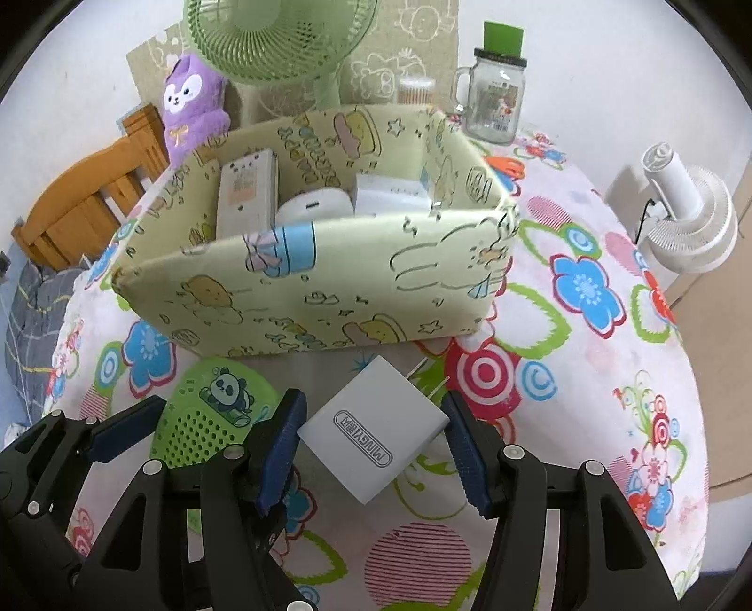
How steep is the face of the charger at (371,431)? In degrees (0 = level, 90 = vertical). 5 deg
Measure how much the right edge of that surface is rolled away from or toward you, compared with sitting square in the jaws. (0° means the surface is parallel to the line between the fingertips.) 6 deg toward me
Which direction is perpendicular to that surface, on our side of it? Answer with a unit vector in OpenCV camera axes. (-0.09, -0.49, -0.87)
